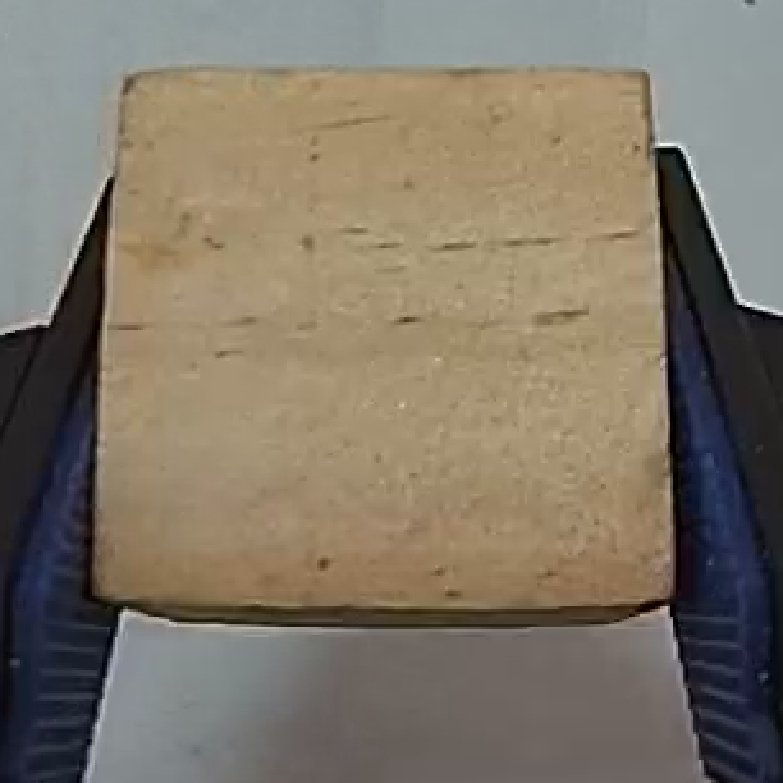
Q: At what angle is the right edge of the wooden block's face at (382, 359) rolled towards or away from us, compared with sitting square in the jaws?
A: 2° away from us.
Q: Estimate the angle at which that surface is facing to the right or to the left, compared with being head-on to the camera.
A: 1° to the right.
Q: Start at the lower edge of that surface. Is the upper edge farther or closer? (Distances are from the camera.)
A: Farther.
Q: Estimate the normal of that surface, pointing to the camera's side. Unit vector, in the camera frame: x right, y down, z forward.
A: [0.03, -0.13, -0.99]
